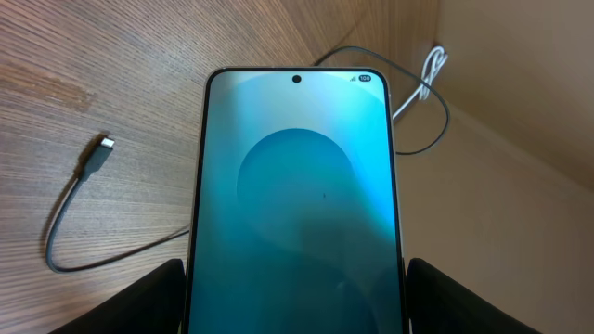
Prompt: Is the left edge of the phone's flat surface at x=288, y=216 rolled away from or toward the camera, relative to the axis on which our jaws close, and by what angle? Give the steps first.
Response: Normal (right, down, forward): (0.03, -0.18, -0.98)
Line between the fingertips: (1.00, 0.01, 0.00)
Result: toward by 2 degrees

